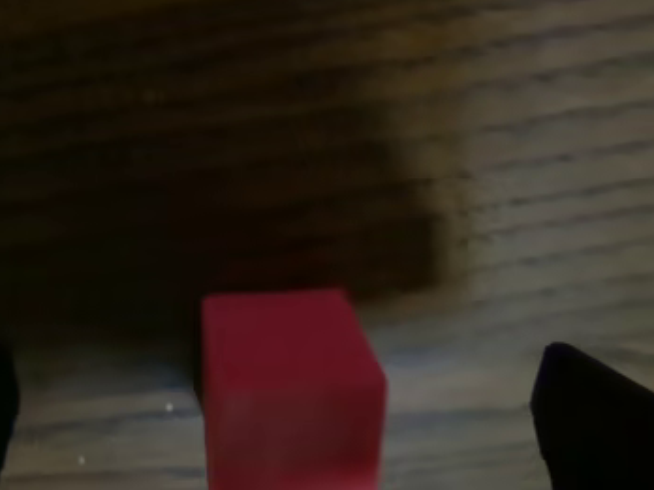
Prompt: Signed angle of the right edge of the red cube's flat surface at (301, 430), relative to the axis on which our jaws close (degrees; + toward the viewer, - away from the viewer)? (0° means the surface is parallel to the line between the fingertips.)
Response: -11

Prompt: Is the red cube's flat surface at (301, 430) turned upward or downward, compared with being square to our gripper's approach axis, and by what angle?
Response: 14 deg upward

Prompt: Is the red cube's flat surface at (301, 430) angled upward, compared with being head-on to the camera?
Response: no

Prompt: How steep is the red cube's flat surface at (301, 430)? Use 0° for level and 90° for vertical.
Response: 5 deg

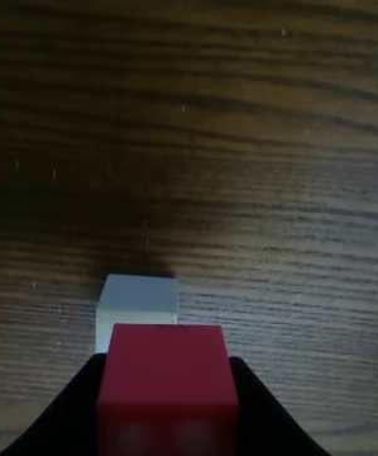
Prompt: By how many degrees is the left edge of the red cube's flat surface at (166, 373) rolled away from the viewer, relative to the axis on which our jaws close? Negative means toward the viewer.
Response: -3

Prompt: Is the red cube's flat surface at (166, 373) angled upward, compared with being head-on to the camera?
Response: yes

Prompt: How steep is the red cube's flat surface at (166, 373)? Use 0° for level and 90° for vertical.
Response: 79 deg

